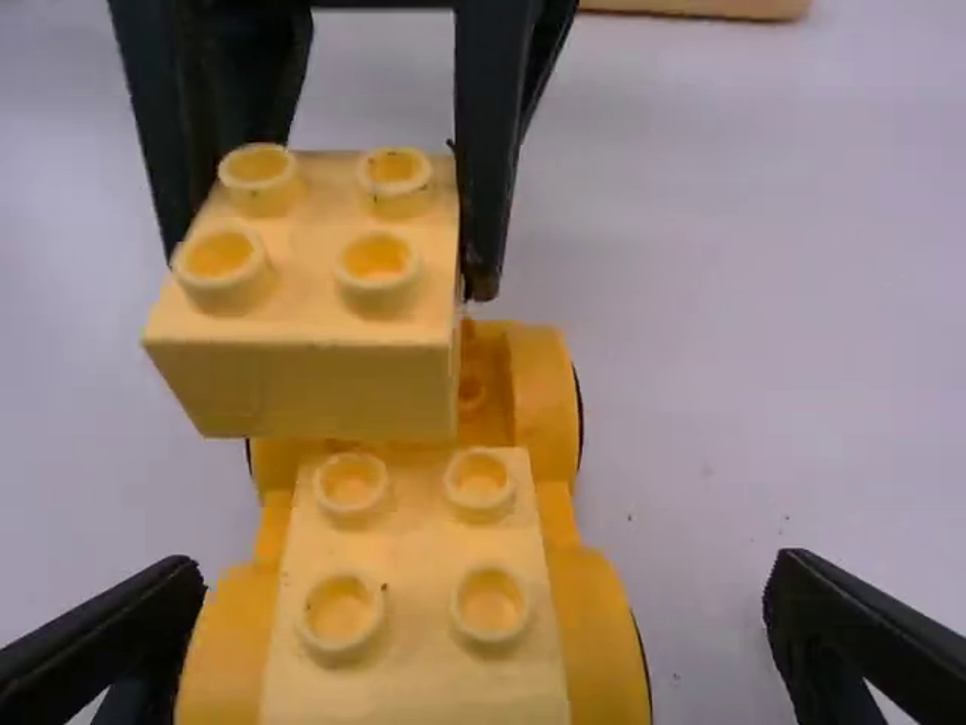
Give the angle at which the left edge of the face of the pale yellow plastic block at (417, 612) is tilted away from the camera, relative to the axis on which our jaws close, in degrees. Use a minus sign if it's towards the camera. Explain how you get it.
Normal (right, down, forward): x=0.03, y=-0.73, z=-0.68
Line between the fingertips: x=1.00, y=-0.01, z=-0.01
Result: -2
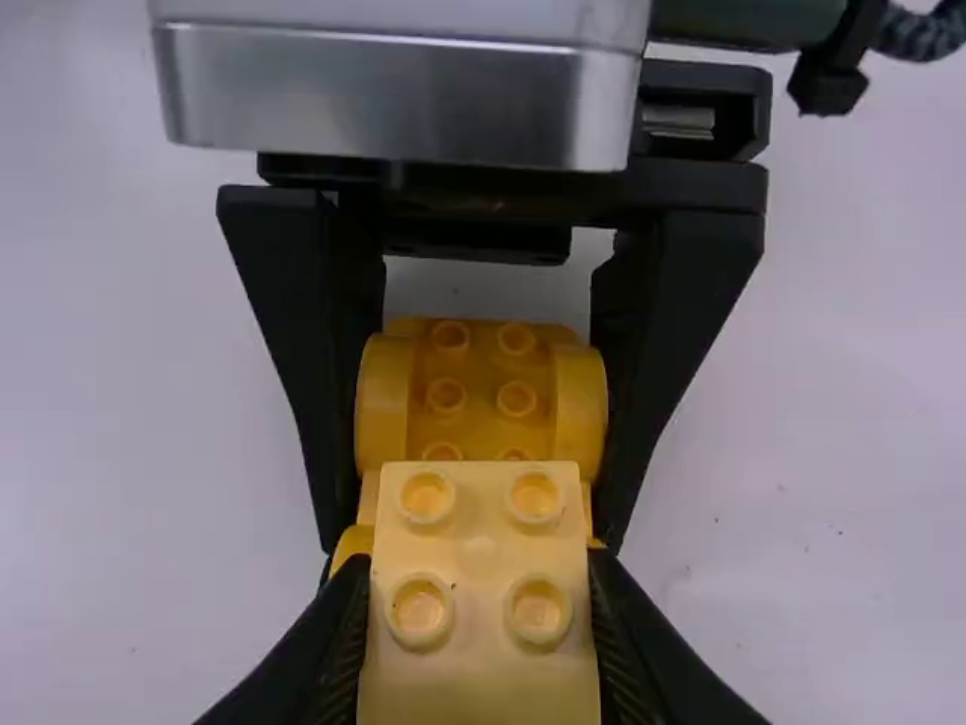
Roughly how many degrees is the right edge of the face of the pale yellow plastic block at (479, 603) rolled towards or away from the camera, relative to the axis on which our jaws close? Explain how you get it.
Normal (right, down, forward): x=0.03, y=-0.50, z=-0.87
Line between the fingertips: x=1.00, y=-0.01, z=-0.01
Result: away by 3 degrees
